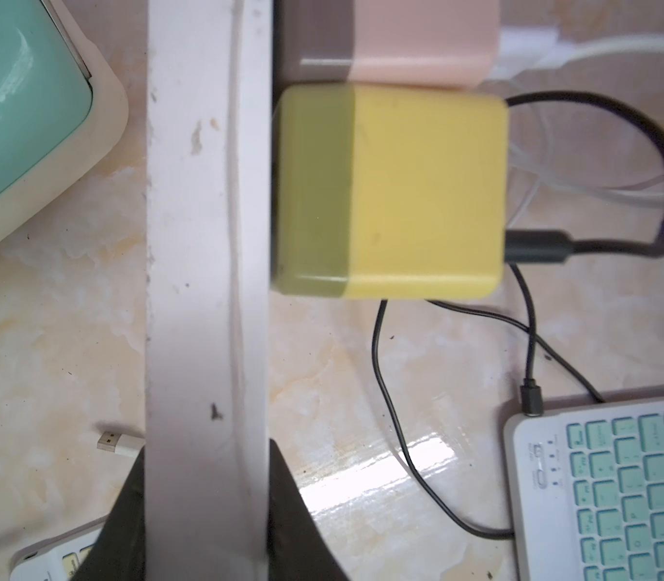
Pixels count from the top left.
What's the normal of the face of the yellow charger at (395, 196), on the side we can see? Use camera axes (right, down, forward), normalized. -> (0.39, 0.06, -0.92)
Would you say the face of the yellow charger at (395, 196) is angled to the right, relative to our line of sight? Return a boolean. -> True
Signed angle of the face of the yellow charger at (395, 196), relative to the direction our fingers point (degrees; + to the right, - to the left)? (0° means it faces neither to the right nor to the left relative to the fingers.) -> 2
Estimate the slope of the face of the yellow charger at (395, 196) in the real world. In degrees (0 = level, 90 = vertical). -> 4 degrees.
